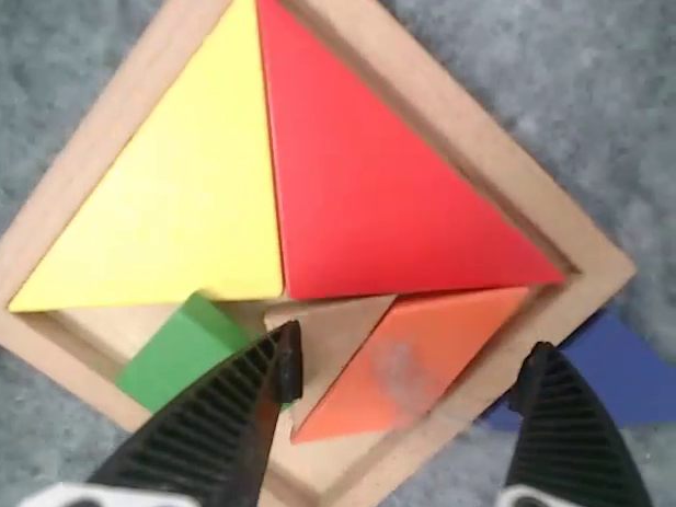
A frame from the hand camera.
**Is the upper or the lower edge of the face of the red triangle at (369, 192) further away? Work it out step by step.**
Normal (right, down, forward): [0.02, 0.27, -0.96]
Result: Lower

